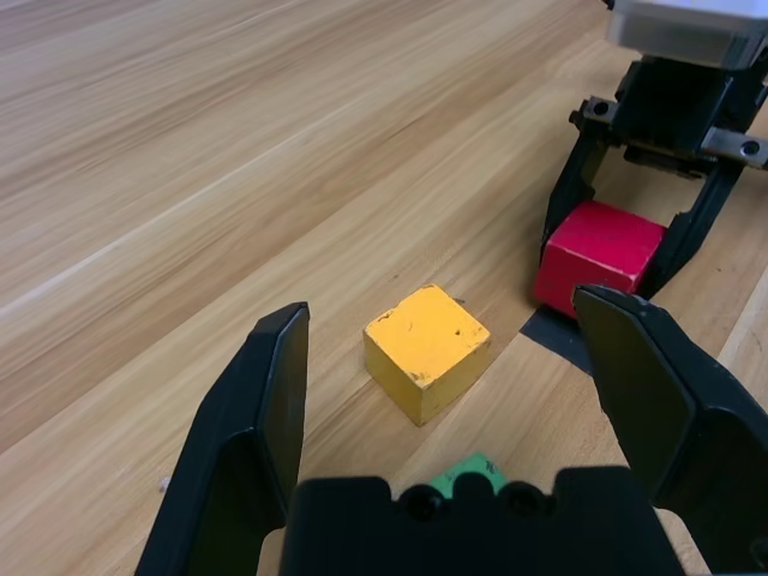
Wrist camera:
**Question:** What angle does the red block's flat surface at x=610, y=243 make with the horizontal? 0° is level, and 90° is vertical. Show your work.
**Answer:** Normal (right, down, forward): [-0.10, -0.66, -0.75]
Up: [-0.02, -0.61, -0.79]
Result: 6°

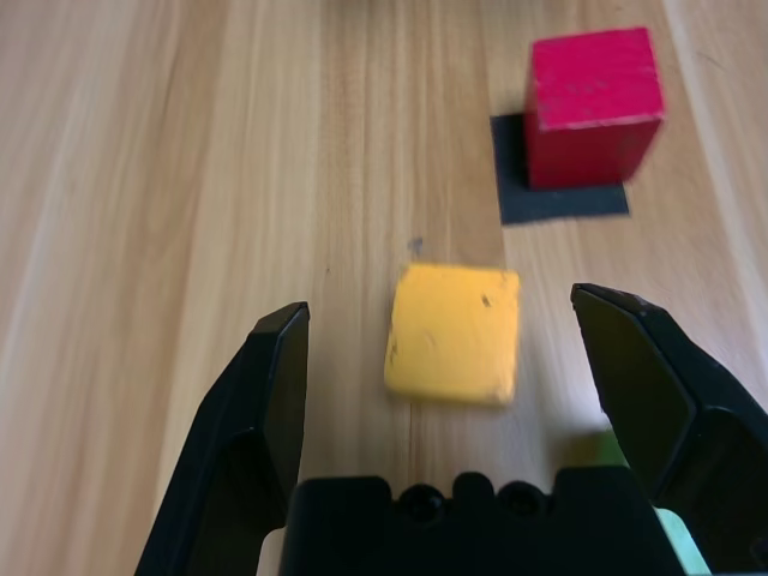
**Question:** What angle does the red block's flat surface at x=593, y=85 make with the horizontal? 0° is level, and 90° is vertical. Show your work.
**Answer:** Normal (right, down, forward): [-0.21, -0.29, -0.93]
Up: [-0.15, -0.32, -0.93]
Result: 4°

